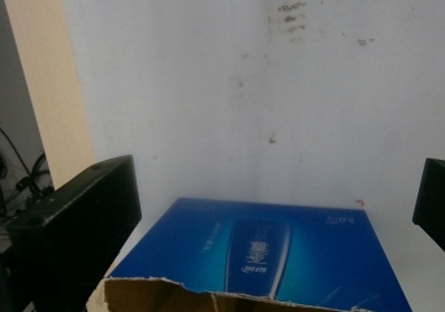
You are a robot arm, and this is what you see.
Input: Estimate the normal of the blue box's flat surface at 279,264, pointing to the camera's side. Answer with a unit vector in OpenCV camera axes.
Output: (-0.02, -0.95, -0.30)
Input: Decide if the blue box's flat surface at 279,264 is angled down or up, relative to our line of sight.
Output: Up.
